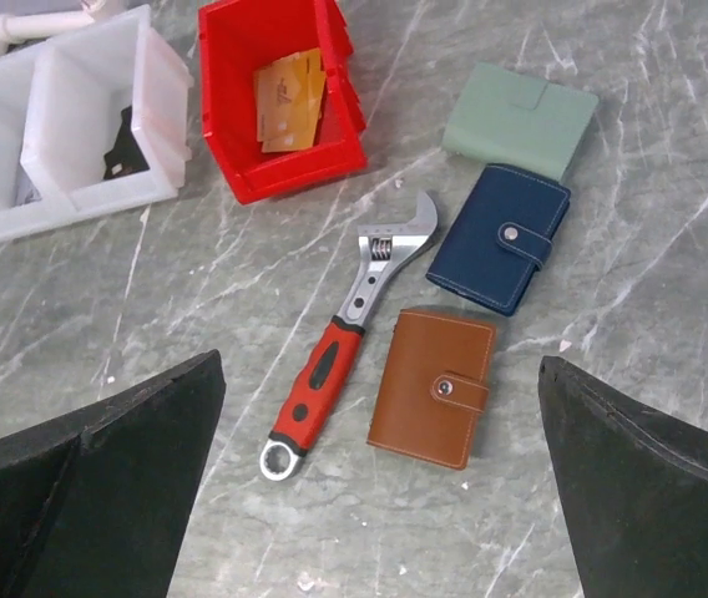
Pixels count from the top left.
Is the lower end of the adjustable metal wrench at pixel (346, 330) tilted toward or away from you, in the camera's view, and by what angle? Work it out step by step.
Ends: lower (271, 480); upper (417, 188)
Axis, upper to lower (right, down, forward): x=-0.45, y=0.89, z=-0.12
Result: toward by 4 degrees
